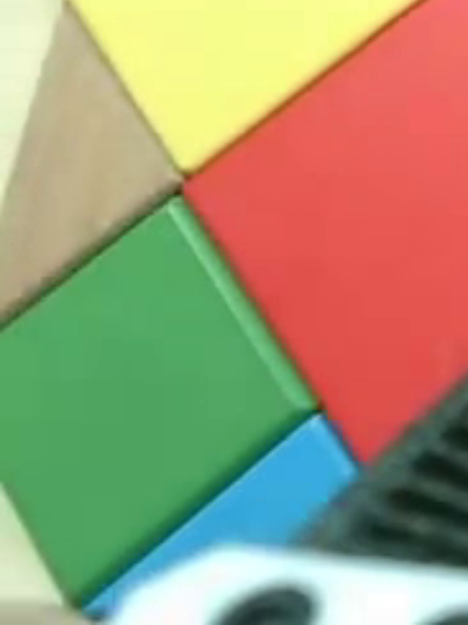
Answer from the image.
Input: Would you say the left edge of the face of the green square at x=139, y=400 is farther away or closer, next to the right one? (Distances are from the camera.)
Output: farther away
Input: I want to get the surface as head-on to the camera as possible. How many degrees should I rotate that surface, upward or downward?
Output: turn it down by 4°
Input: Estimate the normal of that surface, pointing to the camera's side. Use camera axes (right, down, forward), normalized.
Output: (-0.49, -0.11, -0.87)
